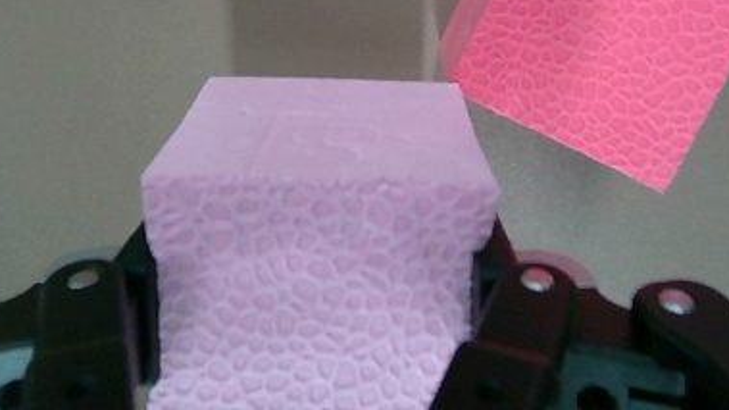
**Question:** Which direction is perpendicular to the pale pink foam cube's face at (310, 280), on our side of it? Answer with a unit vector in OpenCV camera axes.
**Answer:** (0.02, 0.48, -0.88)

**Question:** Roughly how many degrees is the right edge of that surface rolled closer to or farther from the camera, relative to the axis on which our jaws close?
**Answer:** Farther by 2°

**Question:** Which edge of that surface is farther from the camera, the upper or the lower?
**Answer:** Lower

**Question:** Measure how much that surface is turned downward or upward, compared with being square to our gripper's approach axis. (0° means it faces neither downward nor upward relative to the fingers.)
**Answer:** Down by 5°

